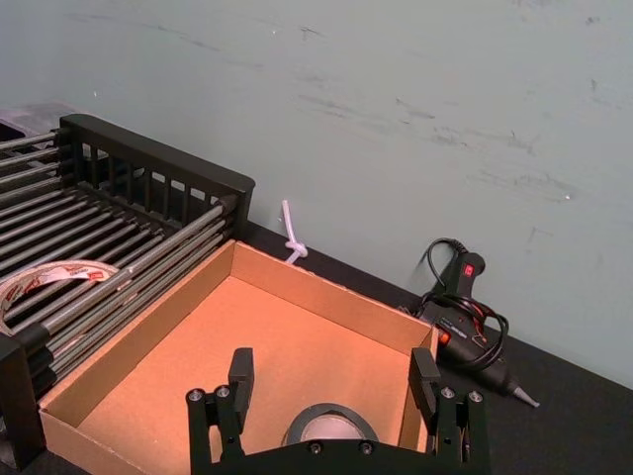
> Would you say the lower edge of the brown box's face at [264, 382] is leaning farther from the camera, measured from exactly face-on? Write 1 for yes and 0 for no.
0
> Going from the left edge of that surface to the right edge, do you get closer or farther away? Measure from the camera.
Farther away.
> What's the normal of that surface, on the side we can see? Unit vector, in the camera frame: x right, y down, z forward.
x=0.24, y=-0.83, z=-0.51
